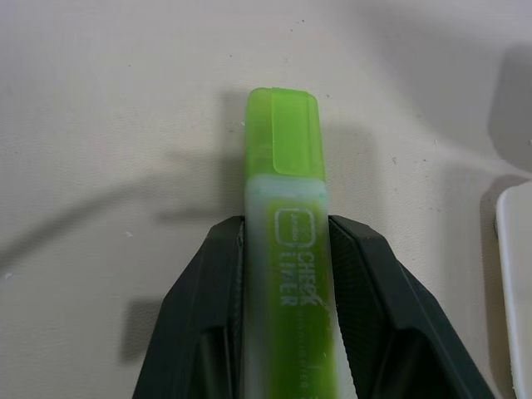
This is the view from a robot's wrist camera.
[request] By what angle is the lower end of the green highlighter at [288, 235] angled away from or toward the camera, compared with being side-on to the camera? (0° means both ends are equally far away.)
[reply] toward the camera by 21 degrees
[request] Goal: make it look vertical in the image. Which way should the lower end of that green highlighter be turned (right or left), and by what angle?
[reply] turn it left by 2 degrees
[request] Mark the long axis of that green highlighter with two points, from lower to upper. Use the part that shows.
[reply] [294, 398] and [283, 87]
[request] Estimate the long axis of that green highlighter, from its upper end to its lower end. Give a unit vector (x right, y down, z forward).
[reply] x=0.01, y=0.92, z=-0.40
